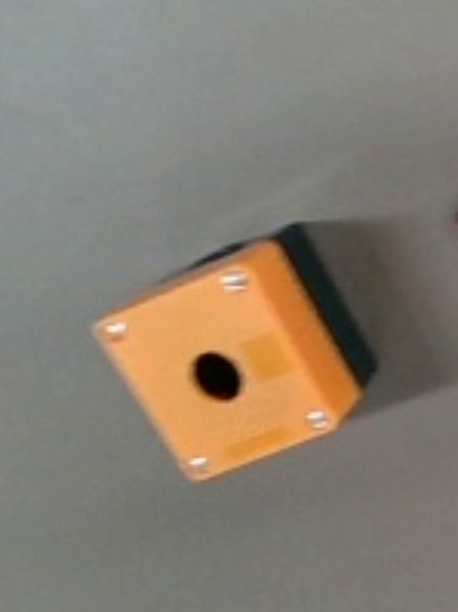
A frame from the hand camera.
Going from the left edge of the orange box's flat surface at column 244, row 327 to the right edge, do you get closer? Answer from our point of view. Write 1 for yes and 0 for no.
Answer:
1
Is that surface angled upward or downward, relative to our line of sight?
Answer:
Down
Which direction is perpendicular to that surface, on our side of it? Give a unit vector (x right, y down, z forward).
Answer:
[-0.37, 0.33, -0.87]
